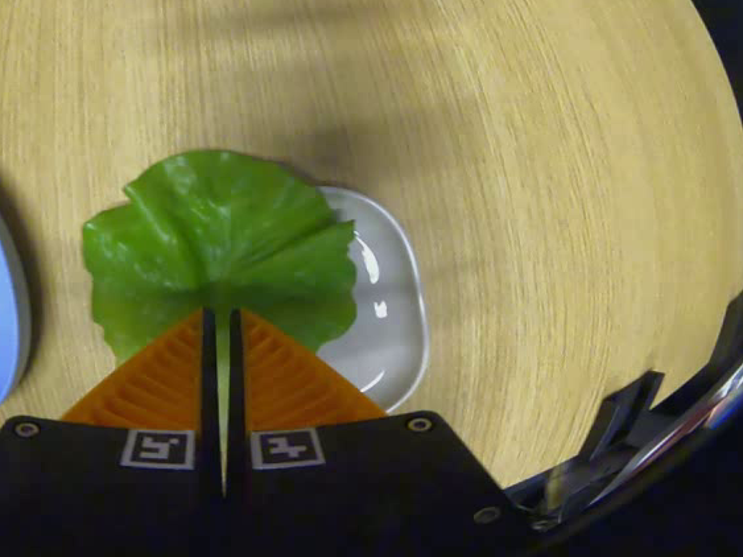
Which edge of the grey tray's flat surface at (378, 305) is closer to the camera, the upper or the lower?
upper
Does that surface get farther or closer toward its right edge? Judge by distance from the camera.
farther
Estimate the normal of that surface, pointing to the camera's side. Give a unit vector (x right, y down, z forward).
[0.16, 0.16, -0.97]
